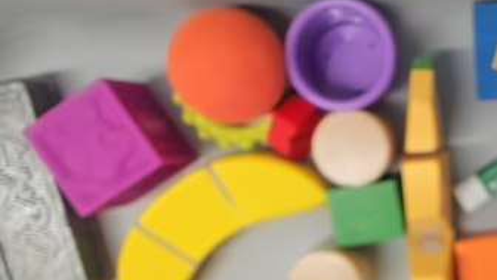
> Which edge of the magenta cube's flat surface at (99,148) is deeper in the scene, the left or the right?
Left
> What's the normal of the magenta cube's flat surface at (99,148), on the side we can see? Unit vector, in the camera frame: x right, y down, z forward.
(-0.27, 0.02, -0.96)
